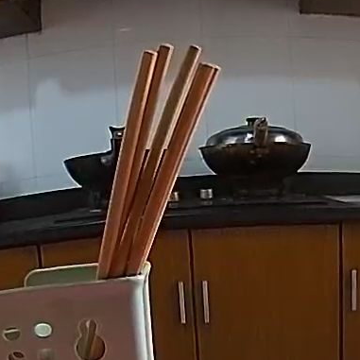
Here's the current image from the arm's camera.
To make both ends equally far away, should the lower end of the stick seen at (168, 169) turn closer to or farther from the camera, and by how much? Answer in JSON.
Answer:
{"turn": "closer", "degrees": 17}
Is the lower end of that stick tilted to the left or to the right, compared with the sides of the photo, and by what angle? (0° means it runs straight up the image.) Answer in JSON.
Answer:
{"direction": "left", "degrees": 20}
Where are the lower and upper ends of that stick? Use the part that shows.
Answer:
(131, 276) and (210, 64)
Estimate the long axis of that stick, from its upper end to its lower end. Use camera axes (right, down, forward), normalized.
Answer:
(-0.32, 0.90, 0.29)
